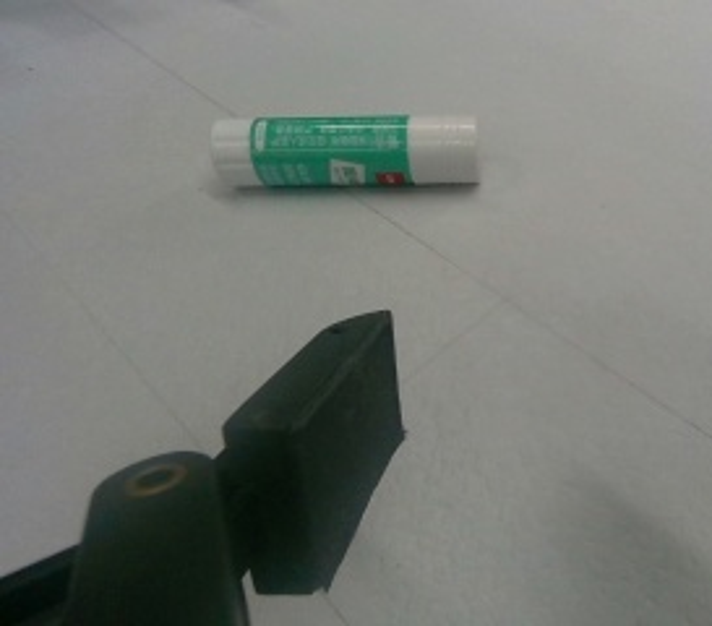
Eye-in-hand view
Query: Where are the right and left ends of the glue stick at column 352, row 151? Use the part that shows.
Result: column 477, row 150 and column 211, row 152
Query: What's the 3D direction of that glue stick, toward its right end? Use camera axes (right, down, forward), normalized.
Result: (0.97, -0.03, -0.25)
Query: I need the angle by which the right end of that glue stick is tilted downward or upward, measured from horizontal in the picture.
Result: 0 deg
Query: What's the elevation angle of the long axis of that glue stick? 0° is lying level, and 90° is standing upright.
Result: 0 deg
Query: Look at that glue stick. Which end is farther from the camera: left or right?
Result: left
